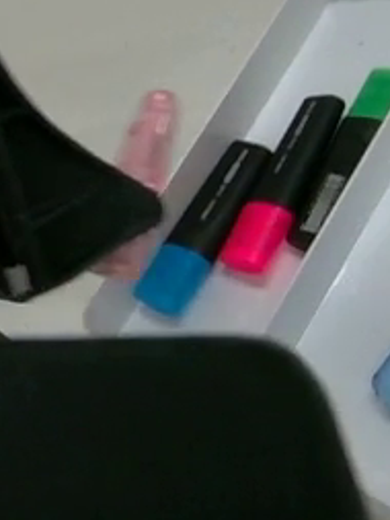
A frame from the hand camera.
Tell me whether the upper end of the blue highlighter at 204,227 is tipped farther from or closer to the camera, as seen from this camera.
farther from the camera
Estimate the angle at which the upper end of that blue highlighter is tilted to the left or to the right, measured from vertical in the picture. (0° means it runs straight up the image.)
to the right by 31 deg
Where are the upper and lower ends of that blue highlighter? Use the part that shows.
254,142 and 154,311
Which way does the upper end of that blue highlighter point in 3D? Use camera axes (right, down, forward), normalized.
(0.48, -0.81, 0.33)
